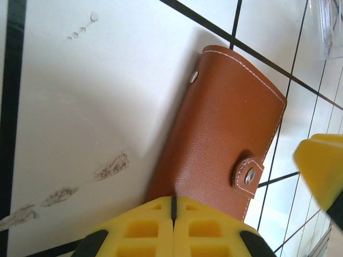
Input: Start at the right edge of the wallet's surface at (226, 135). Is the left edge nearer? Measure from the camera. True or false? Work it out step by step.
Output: Normal (right, down, forward): (0.58, 0.19, -0.79)
Result: true
